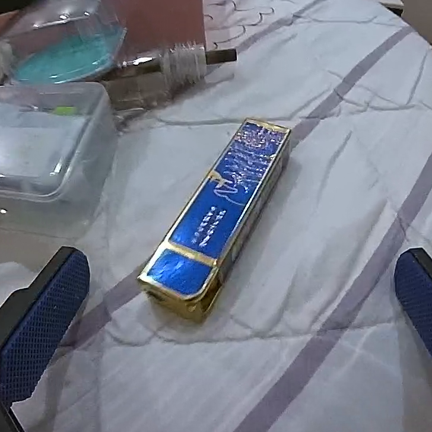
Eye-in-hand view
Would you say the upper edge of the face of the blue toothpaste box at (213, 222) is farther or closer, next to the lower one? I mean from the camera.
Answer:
farther
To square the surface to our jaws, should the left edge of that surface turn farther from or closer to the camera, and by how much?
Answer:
turn it farther from the camera by 1 deg
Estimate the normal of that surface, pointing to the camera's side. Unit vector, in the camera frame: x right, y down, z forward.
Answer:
(-0.02, -0.55, -0.83)
